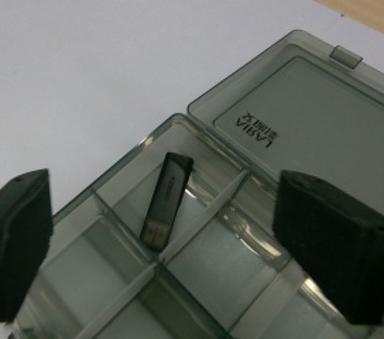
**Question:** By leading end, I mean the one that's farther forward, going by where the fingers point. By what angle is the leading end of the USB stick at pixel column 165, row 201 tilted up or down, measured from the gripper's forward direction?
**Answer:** 52° up

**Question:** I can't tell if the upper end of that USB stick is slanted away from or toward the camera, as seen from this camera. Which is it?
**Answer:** away

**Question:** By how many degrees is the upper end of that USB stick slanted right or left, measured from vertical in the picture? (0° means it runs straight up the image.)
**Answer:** 18° right

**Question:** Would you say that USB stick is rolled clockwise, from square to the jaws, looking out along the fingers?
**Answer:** yes

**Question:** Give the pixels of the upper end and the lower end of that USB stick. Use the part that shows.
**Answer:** column 181, row 154 and column 150, row 249

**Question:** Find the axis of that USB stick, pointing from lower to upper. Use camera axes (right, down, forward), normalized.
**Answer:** (0.26, -0.89, 0.38)

